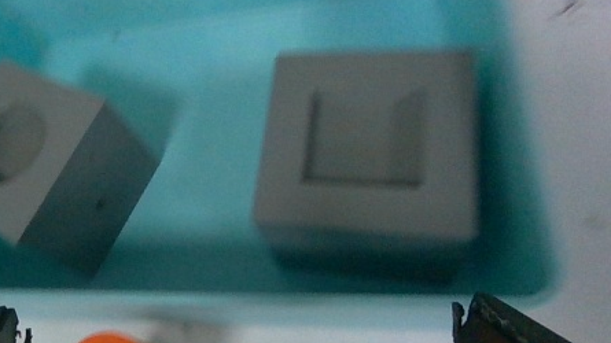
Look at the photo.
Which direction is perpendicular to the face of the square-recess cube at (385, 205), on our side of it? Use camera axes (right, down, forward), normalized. [-0.10, -0.44, -0.89]
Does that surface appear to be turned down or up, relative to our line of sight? up
